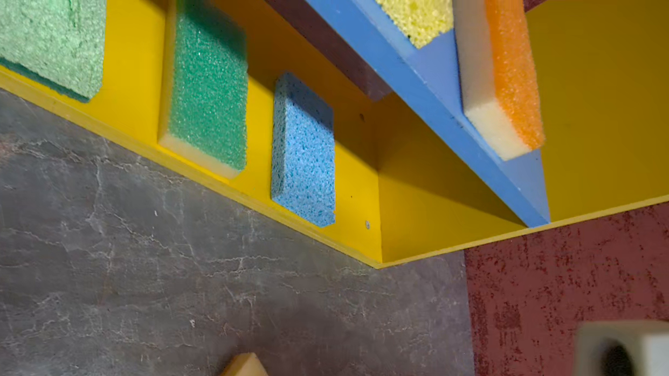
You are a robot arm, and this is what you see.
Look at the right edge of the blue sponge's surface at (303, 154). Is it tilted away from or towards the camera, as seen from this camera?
Away from the camera
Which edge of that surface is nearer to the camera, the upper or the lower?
The lower edge
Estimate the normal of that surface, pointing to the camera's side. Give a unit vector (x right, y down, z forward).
x=0.83, y=-0.32, z=-0.45
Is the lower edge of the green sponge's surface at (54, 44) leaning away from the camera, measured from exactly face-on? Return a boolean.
False
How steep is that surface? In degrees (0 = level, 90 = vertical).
3°
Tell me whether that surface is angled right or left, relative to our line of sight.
Right
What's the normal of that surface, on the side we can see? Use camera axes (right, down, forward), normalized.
x=0.84, y=-0.27, z=-0.47
